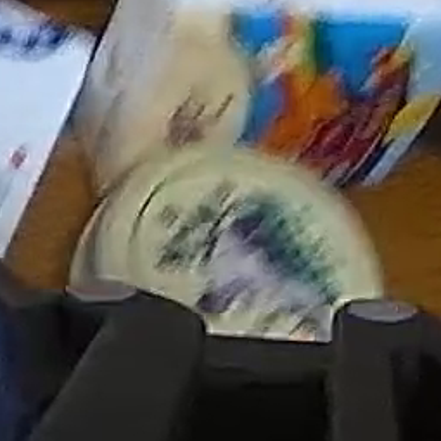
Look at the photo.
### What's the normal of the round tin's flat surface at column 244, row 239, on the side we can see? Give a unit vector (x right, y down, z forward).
(0.40, -0.53, -0.75)

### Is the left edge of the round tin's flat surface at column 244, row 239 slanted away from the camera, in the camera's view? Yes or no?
no

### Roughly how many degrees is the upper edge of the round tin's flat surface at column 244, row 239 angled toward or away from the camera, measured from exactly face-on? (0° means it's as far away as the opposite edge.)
away from the camera by 35°

